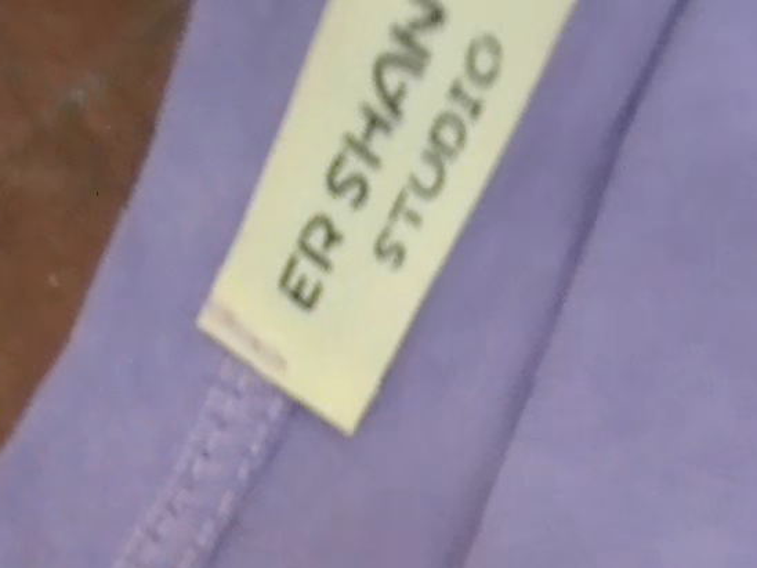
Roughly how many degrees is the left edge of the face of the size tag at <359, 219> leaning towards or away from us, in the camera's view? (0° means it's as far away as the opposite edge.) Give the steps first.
Normal (right, down, forward): [0.00, -0.19, -0.98]
Result: 1 degree away
